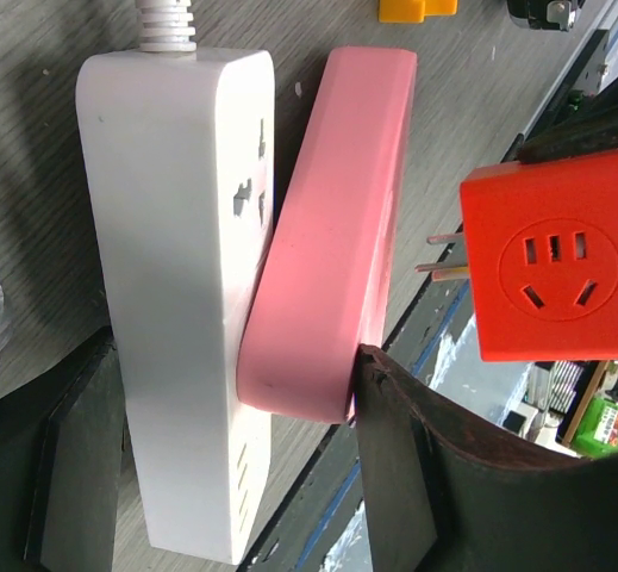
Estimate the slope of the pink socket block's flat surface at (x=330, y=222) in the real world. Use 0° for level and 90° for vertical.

72°

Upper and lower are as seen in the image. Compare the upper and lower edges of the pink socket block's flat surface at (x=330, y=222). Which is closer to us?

the lower edge

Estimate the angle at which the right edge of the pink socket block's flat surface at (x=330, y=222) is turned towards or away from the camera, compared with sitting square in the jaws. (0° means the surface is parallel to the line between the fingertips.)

7° towards the camera

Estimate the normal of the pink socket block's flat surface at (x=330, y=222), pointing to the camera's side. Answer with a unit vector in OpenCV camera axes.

[-0.02, -0.45, -0.89]

